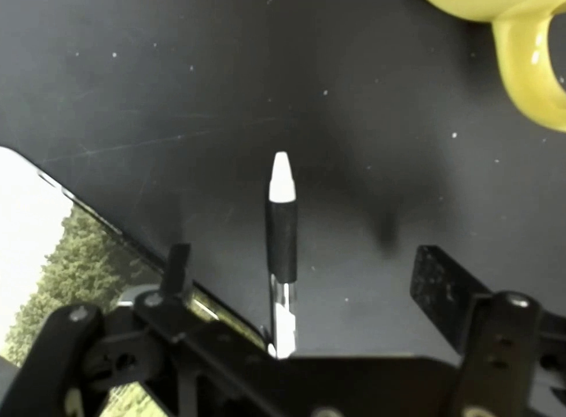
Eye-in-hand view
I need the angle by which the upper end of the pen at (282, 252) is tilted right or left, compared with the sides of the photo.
1 degree left

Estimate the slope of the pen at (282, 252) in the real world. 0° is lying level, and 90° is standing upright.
3 degrees

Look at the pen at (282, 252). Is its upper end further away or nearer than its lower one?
nearer

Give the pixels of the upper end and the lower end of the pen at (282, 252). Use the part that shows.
(280, 151) and (284, 358)

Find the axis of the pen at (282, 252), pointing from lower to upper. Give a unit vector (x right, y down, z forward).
x=-0.02, y=-0.95, z=-0.31

